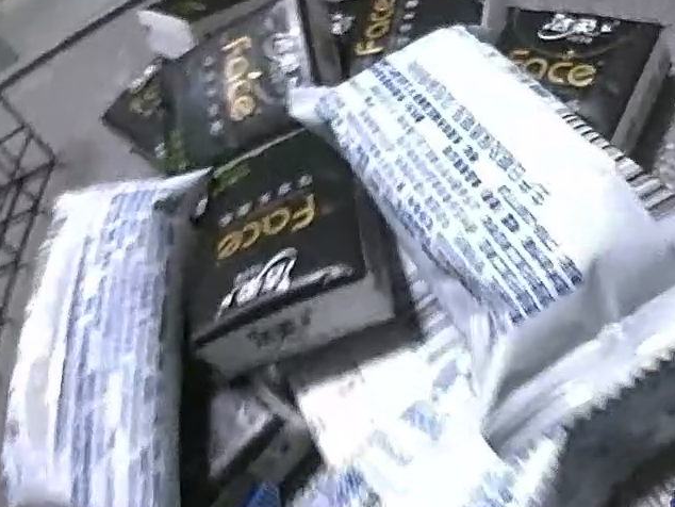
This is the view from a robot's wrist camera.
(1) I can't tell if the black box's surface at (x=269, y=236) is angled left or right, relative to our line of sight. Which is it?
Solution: left
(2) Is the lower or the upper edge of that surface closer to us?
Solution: lower
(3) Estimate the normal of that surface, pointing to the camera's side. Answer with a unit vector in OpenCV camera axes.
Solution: [-0.47, -0.59, -0.66]
